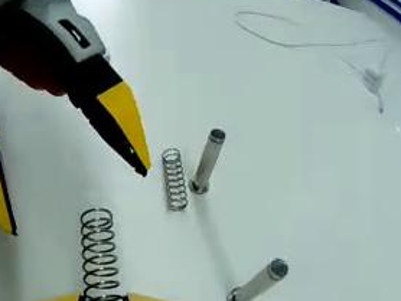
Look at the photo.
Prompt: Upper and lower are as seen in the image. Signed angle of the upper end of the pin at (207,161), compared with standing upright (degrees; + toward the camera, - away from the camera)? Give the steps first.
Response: Ends: upper (219,128); lower (195,193)
Axis, lower to upper (right, down, forward): x=0.23, y=-0.68, z=-0.69
Up: x=0.23, y=-0.68, z=-0.69
Result: 0

